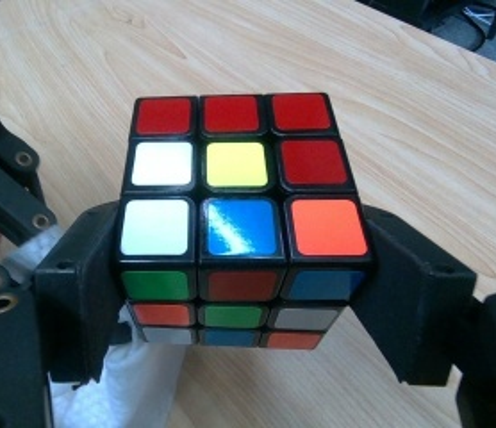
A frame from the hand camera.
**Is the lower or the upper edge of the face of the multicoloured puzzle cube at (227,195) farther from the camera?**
The upper edge.

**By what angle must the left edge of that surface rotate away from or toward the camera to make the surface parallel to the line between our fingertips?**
Turn it toward the camera by 3 degrees.

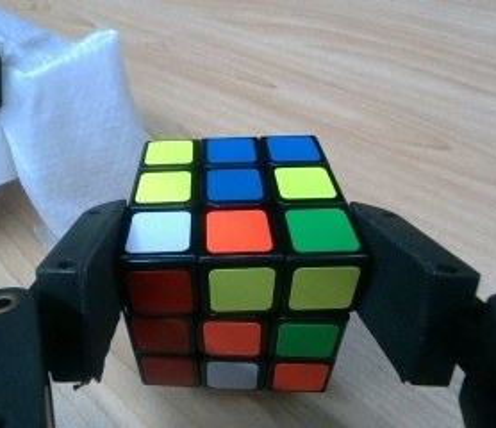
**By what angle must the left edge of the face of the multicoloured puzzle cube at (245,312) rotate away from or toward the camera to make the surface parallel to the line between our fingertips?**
Turn it toward the camera by 2 degrees.

